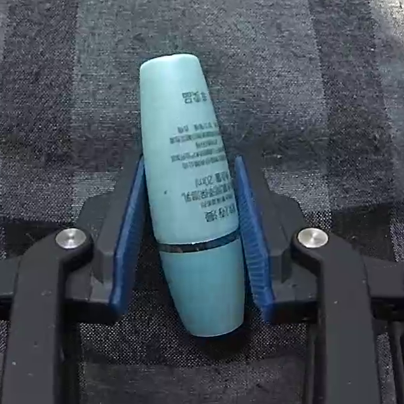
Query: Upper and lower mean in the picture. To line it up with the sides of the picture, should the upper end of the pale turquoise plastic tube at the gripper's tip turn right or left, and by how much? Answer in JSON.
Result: {"turn": "right", "degrees": 10}
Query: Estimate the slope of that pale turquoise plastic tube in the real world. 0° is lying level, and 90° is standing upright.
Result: 3 degrees
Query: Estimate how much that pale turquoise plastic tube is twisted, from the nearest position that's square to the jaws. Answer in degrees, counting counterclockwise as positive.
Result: 10
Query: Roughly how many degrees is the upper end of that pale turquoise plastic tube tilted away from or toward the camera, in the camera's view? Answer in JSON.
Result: {"direction": "toward", "degrees": 9}
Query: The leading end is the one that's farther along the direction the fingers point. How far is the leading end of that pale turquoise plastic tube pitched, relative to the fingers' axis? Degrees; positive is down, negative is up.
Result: -63
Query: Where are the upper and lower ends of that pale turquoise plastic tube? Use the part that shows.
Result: (168, 55) and (216, 337)
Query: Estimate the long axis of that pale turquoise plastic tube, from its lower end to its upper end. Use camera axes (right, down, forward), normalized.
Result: x=-0.16, y=-0.98, z=-0.15
